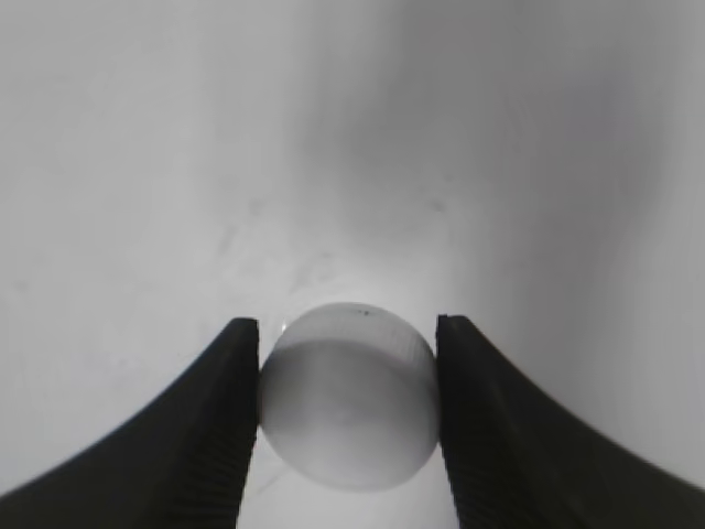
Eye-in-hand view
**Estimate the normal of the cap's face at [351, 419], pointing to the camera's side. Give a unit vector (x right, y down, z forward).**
[-0.14, 0.27, -0.95]

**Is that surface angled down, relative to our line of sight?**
Yes.

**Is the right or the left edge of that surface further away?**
Left.

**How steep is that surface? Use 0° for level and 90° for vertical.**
1 degree.

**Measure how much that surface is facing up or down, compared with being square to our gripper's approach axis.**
11 degrees up.

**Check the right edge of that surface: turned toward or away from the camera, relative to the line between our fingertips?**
Toward.

